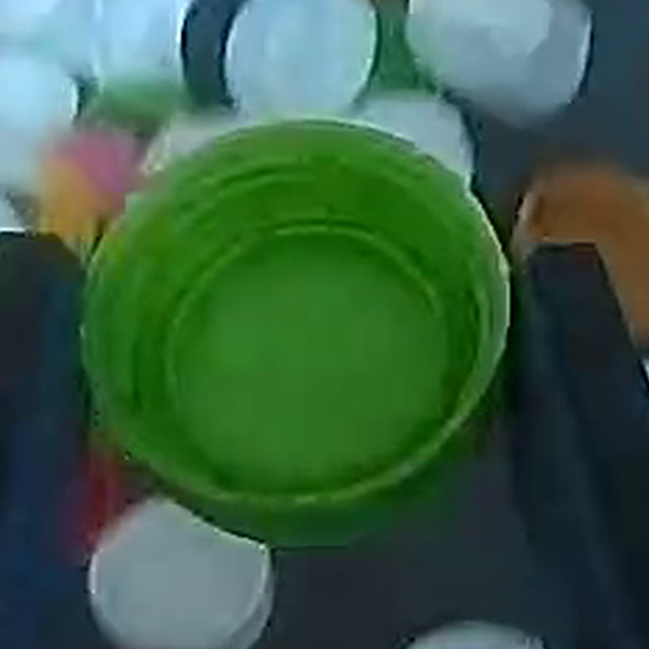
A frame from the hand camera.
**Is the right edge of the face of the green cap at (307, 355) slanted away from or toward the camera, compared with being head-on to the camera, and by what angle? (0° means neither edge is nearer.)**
7° toward the camera

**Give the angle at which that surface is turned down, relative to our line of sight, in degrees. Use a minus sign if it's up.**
-3

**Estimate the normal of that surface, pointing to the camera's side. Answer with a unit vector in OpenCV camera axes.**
x=-0.11, y=-0.07, z=-0.99

